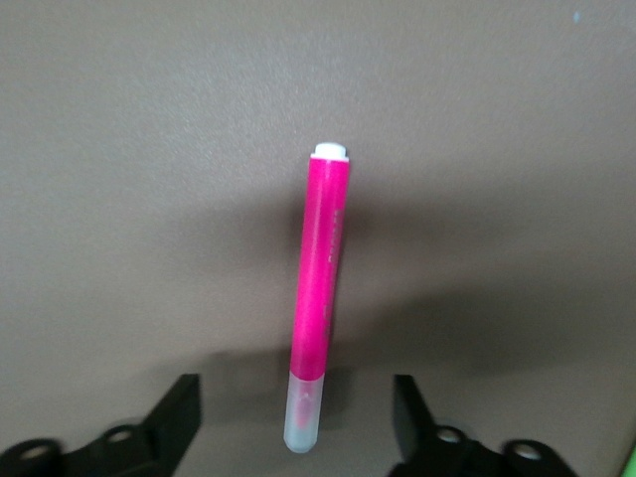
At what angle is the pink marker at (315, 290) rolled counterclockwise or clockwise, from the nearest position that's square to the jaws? 7° clockwise
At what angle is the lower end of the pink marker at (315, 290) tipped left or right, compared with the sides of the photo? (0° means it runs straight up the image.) 6° left
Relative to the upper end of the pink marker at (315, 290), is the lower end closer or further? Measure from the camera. further
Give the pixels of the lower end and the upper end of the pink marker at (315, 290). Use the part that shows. (298, 452) and (331, 143)
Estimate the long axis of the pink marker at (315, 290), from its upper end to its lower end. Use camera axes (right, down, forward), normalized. (-0.10, 0.97, 0.22)
